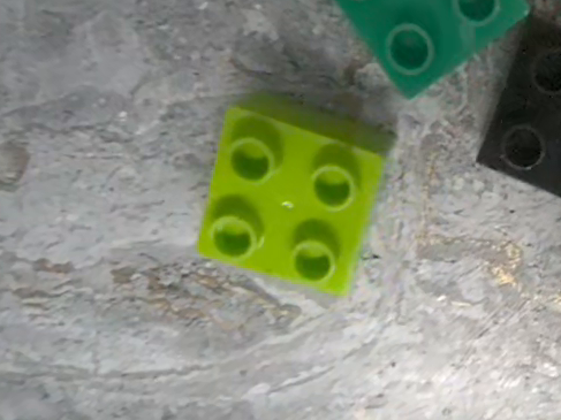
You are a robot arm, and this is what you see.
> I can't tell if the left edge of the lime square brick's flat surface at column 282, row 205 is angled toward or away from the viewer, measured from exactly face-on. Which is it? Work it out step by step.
Normal (right, down, forward): [-0.28, 0.21, -0.94]
Result: away from the viewer
